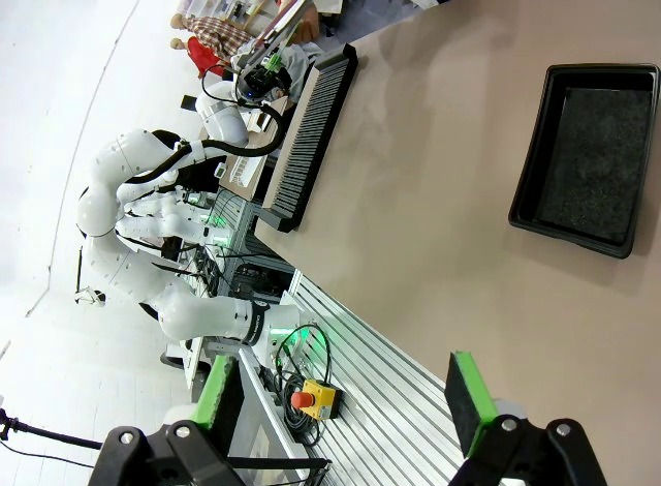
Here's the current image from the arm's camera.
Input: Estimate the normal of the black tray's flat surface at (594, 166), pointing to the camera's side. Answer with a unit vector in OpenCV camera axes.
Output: (-0.85, -0.28, -0.45)
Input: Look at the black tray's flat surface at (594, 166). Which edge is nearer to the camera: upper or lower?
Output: The lower edge
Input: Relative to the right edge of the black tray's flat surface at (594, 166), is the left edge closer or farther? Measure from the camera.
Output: Farther
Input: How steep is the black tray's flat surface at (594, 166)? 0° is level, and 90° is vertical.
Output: 2°
